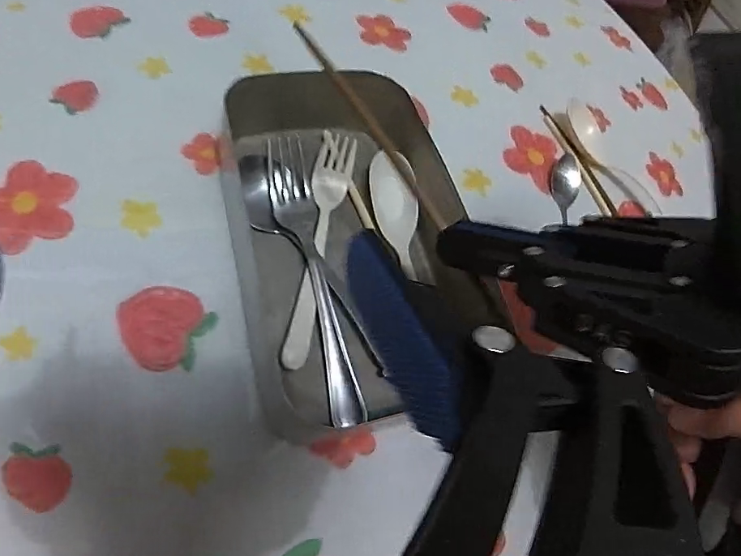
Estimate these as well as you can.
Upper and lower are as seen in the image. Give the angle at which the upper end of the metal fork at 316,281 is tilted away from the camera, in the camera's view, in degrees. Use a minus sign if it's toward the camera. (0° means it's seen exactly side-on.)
24
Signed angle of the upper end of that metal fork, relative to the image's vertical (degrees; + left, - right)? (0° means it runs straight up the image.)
16
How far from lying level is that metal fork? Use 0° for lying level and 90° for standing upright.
1 deg
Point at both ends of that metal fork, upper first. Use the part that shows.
271,137 and 354,426
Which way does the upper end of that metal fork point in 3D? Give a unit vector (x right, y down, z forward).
(-0.33, -0.88, 0.35)
